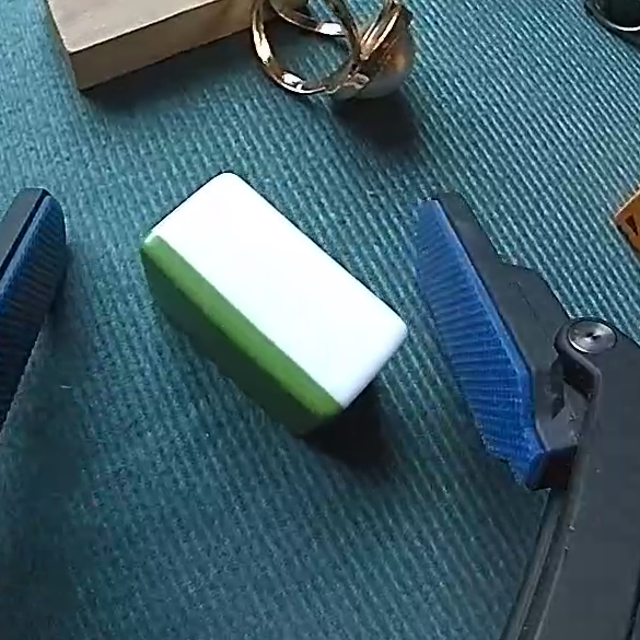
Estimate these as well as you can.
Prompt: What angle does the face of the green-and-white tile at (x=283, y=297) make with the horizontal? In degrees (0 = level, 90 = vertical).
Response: 5 degrees

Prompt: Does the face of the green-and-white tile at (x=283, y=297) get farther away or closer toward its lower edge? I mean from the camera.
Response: Closer

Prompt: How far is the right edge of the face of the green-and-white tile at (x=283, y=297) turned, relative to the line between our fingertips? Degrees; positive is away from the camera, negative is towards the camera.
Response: -3

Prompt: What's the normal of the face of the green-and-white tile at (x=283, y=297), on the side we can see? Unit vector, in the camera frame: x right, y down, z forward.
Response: x=0.08, y=-0.22, z=-0.97

